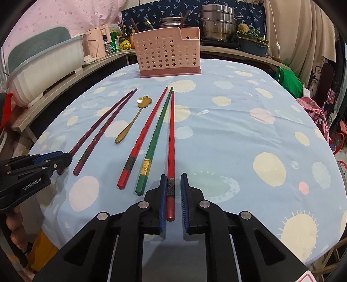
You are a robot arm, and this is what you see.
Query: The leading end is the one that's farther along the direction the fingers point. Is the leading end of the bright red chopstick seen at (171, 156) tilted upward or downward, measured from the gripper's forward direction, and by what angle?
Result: up by 31°
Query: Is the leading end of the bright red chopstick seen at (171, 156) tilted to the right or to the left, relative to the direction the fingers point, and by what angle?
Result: 0°
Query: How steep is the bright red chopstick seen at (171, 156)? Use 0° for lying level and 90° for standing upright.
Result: 1°
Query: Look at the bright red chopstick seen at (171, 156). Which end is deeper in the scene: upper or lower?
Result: upper
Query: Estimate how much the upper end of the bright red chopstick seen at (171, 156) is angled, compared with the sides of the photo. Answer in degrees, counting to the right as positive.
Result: 1
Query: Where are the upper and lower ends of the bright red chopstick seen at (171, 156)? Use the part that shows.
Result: (172, 90) and (170, 221)
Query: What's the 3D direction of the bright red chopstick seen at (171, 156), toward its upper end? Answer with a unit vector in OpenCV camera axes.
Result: [0.01, -0.70, 0.72]
